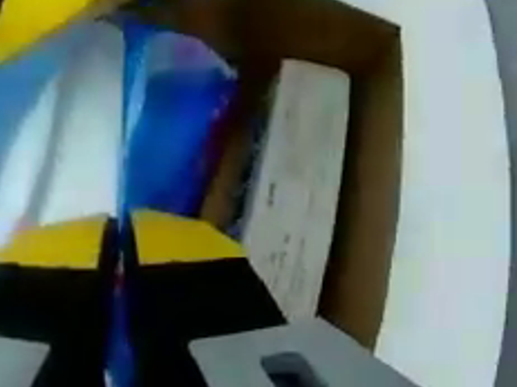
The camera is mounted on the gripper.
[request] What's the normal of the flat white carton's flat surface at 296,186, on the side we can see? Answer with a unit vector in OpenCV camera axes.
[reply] x=0.30, y=-0.28, z=-0.91
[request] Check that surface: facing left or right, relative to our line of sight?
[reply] right
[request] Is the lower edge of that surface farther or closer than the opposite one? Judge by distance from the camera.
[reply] closer
